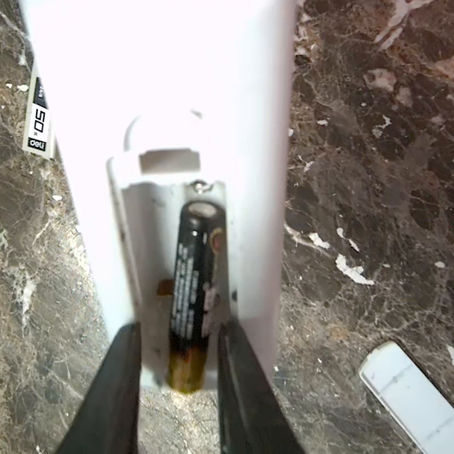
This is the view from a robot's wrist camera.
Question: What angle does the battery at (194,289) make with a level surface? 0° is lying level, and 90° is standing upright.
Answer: 18°

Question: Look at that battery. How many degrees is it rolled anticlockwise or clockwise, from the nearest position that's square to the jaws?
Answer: Clockwise by 5°

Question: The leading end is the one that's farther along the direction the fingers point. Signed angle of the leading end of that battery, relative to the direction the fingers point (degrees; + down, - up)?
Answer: -74

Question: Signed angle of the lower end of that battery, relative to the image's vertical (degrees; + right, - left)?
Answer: -6

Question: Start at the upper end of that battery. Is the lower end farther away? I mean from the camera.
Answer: Yep

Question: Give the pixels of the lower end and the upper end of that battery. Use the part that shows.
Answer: (184,392) and (202,199)

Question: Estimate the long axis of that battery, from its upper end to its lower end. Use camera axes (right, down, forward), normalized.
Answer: [-0.12, 0.91, 0.40]

